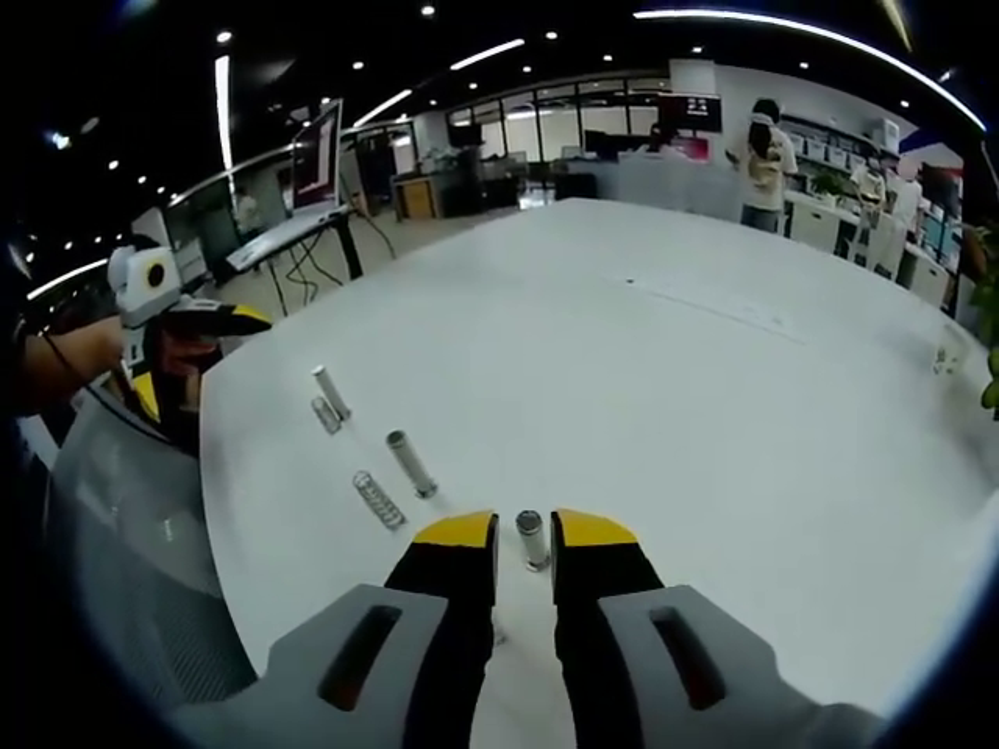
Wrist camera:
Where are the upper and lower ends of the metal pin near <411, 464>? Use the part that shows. <391, 432> and <431, 496>
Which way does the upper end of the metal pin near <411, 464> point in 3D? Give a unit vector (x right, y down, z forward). x=-0.18, y=-0.77, z=-0.61
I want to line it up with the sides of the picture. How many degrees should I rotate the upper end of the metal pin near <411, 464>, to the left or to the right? Turn it 32 degrees to the right.
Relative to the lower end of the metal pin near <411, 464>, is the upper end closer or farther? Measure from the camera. Closer.
